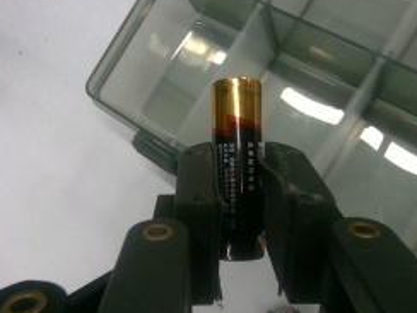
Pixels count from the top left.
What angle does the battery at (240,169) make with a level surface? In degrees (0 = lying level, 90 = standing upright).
14 degrees

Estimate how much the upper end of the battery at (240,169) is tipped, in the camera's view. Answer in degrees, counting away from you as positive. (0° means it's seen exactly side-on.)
-5

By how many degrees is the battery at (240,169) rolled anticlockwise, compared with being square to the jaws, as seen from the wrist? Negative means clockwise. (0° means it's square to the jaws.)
4

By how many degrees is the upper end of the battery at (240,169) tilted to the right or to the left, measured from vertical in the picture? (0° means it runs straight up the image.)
to the left by 3 degrees

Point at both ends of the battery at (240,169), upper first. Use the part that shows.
(235,77) and (245,259)

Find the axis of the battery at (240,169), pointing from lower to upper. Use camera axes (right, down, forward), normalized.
x=-0.07, y=-1.00, z=-0.05

